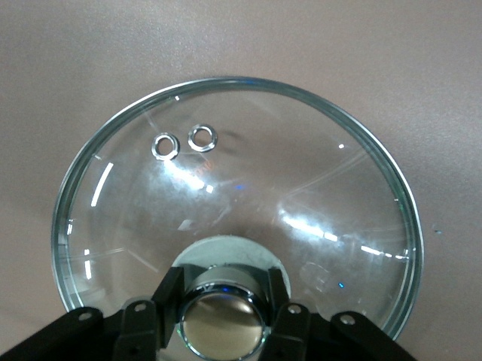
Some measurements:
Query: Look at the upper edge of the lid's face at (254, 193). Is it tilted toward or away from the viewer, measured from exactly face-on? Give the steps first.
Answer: Normal (right, down, forward): x=-0.11, y=0.24, z=-0.97
Result: toward
